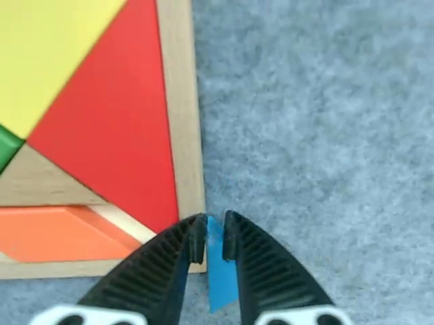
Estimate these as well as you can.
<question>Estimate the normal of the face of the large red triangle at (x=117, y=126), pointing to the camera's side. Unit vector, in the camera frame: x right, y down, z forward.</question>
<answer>[-0.01, 0.45, -0.89]</answer>
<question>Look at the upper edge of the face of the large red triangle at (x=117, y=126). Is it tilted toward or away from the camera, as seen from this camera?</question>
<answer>Toward the camera.</answer>
